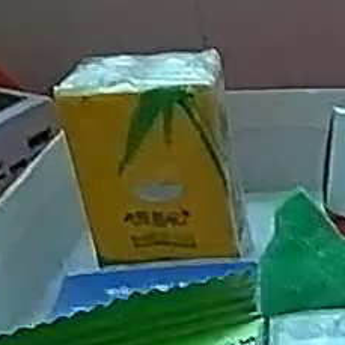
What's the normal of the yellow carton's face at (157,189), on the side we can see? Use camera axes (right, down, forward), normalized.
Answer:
x=-0.28, y=0.51, z=-0.81
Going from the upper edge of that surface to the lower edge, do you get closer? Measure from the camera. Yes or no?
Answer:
no
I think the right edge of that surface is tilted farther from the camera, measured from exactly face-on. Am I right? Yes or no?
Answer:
no
